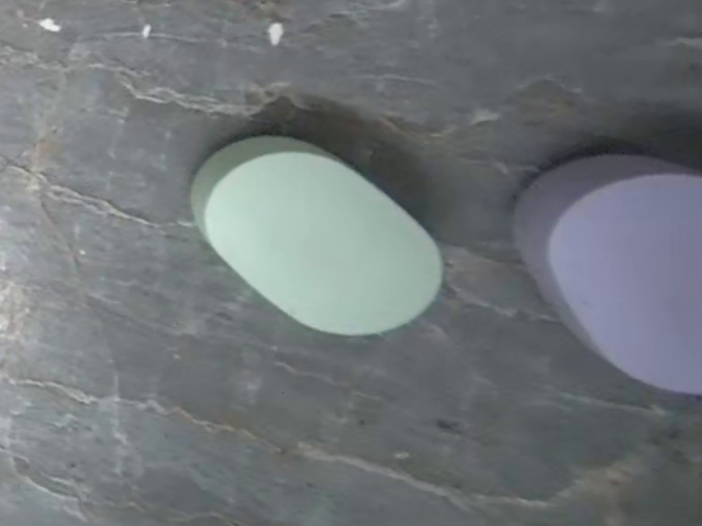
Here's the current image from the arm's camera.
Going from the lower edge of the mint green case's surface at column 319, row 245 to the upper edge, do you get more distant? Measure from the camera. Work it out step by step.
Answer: Normal (right, down, forward): [0.27, 0.36, -0.89]
Result: no
